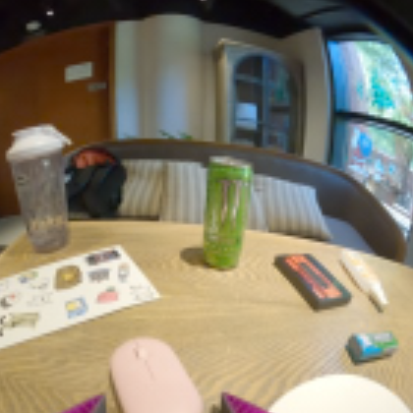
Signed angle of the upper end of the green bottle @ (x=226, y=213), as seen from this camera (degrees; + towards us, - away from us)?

18

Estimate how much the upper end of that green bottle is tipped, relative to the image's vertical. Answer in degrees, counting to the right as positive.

7

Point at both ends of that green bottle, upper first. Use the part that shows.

(x=231, y=159) and (x=219, y=267)

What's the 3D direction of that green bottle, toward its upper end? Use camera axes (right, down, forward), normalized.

[0.09, -0.95, -0.28]

